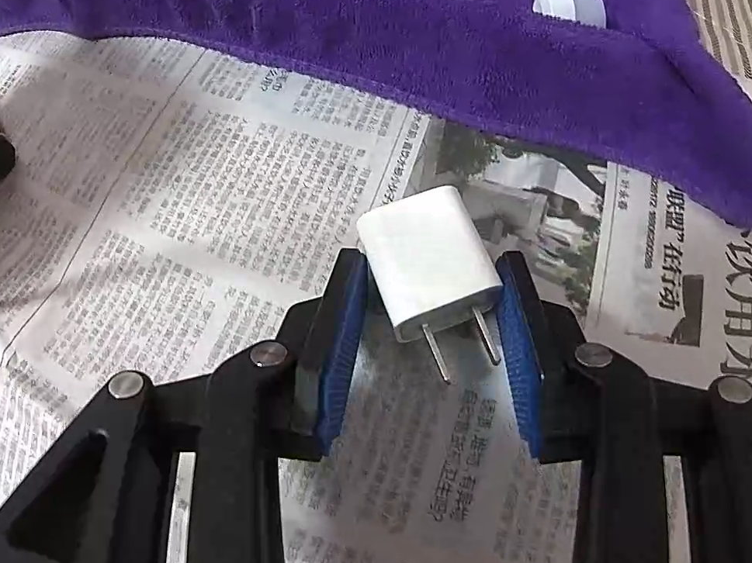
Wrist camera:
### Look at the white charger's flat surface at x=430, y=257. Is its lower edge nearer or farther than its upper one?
nearer

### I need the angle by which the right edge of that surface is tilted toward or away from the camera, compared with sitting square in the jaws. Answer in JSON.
{"direction": "toward", "degrees": 2}

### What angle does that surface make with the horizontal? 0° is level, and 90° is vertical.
2 degrees

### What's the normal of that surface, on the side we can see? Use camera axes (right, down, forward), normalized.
(-0.13, -0.33, -0.93)

